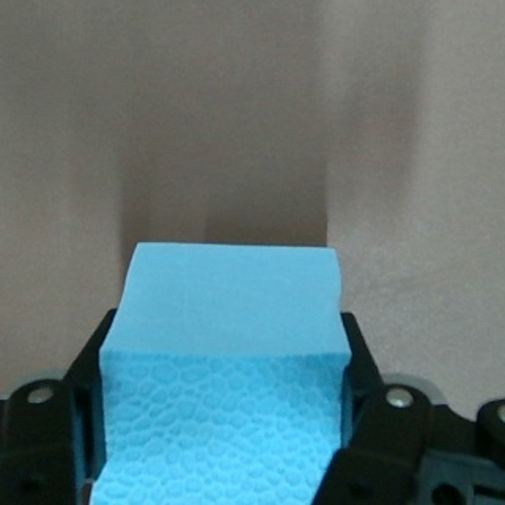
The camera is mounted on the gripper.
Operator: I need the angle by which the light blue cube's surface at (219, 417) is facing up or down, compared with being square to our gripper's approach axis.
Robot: down by 2 degrees
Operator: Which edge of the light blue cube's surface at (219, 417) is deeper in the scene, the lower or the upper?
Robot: lower
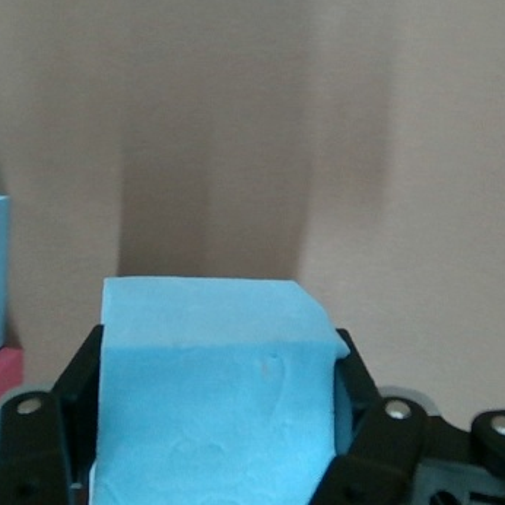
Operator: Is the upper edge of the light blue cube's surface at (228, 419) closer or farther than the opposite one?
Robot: closer
